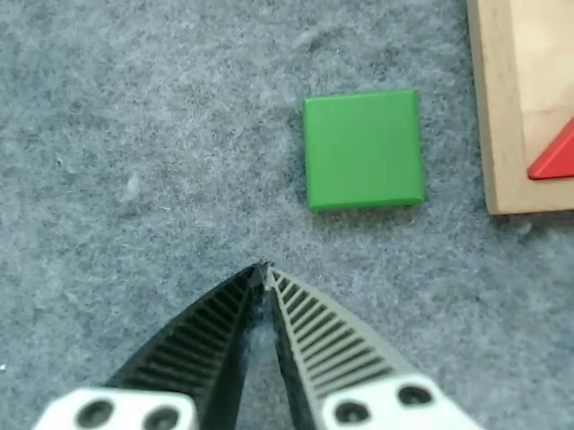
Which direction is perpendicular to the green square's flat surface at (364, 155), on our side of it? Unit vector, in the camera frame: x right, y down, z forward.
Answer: [-0.10, -0.06, -0.99]
